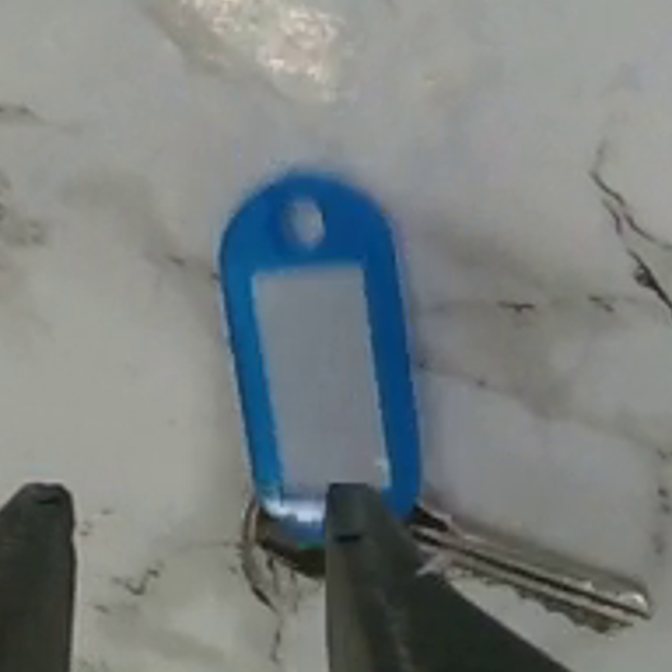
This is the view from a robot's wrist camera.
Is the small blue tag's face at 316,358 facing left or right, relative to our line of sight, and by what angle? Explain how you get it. Normal (right, down, forward): [-0.23, 0.35, -0.91]
Result: Left by 15°
